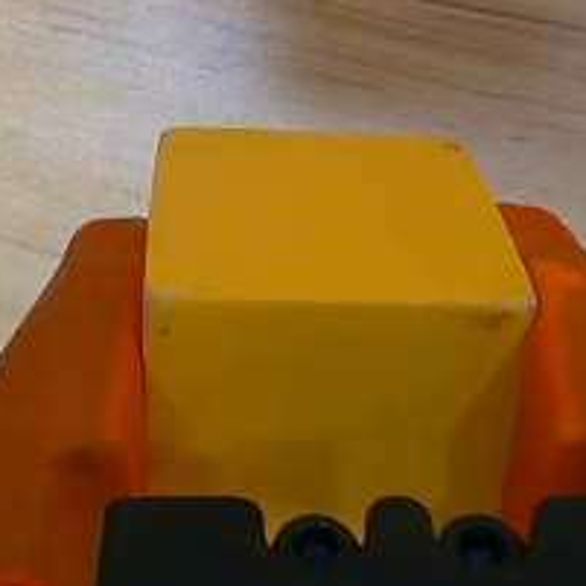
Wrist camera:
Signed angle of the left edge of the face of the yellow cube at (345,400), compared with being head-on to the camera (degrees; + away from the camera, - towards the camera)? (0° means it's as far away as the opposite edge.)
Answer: -6
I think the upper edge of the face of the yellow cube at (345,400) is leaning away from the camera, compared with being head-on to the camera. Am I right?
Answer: no
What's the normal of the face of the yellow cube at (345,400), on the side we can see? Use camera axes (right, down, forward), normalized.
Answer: [0.04, 0.55, -0.83]
